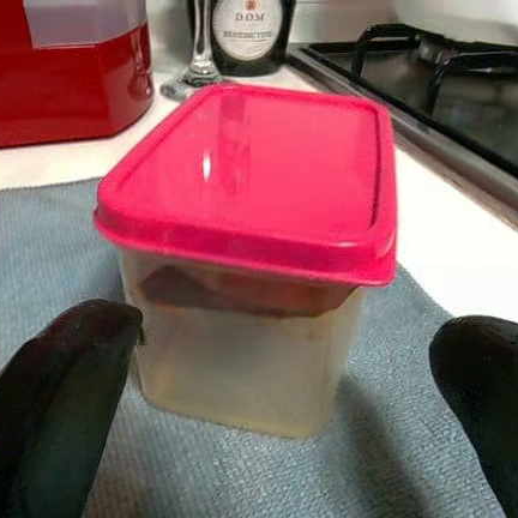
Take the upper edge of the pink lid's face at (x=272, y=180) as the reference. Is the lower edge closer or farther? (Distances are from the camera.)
Closer.
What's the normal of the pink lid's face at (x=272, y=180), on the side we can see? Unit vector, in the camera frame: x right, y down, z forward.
x=0.09, y=-0.82, z=-0.57
